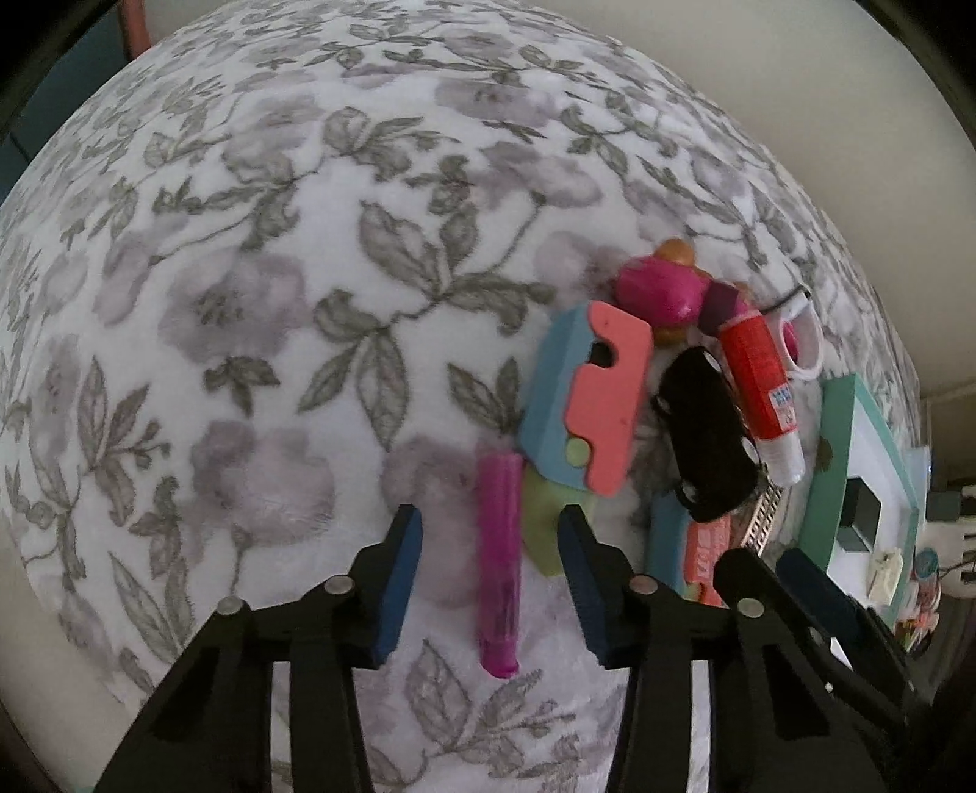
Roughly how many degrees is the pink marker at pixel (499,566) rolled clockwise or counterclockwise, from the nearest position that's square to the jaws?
0 degrees

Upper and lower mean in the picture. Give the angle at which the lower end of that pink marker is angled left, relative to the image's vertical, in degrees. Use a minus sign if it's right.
1

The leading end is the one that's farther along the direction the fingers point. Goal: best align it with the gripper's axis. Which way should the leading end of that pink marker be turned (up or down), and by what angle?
turn it down by 69 degrees

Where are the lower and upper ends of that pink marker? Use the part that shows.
(498,678) and (500,452)

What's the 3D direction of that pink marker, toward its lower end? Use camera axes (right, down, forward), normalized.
(0.00, 0.99, -0.17)

